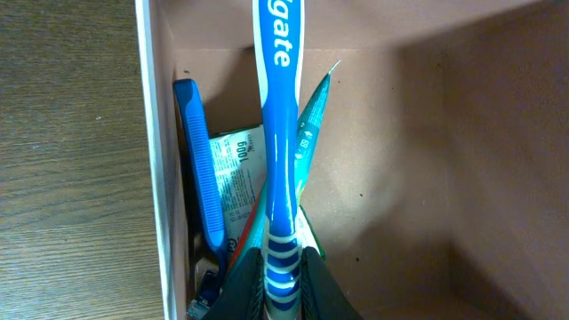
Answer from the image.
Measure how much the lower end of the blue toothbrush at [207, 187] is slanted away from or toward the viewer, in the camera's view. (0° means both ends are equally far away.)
0 deg.
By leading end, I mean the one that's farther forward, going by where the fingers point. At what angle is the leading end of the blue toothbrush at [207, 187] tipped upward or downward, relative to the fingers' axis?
Up by 62 deg.
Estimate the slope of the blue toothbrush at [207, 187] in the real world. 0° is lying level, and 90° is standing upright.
6 deg.
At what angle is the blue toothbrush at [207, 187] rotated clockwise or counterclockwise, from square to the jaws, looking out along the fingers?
CCW by 14 deg.
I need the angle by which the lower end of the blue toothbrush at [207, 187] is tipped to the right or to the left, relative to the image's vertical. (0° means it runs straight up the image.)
Right by 11 deg.
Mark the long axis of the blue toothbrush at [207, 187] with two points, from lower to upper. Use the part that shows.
[229, 297] and [186, 79]
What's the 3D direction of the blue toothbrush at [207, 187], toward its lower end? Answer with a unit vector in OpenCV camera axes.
x=0.20, y=0.98, z=-0.03
